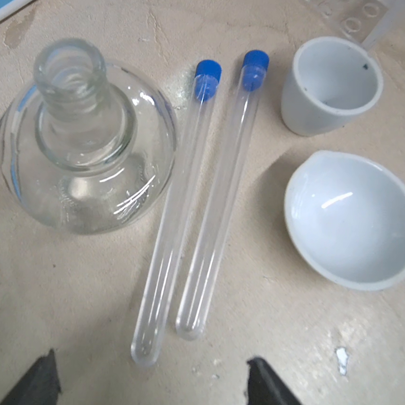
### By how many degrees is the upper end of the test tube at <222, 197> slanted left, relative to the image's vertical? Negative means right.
-14

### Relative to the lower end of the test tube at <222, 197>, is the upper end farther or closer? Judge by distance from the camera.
Farther.

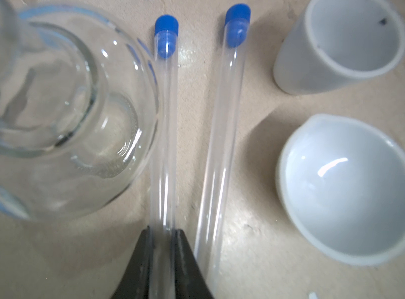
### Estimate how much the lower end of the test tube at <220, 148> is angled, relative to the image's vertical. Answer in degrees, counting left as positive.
8

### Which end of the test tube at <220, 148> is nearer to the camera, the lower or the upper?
The lower end.

